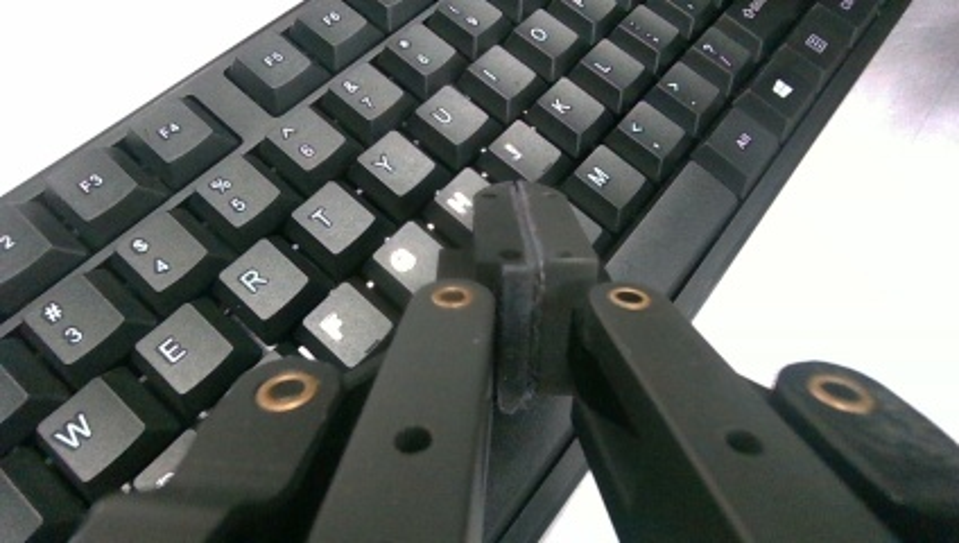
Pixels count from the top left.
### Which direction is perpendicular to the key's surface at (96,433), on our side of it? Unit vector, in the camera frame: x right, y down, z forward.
(0.12, -0.38, -0.92)

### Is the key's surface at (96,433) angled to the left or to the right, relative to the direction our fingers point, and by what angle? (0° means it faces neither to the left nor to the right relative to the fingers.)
Right by 9 deg.

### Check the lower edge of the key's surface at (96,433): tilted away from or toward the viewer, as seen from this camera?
Toward.

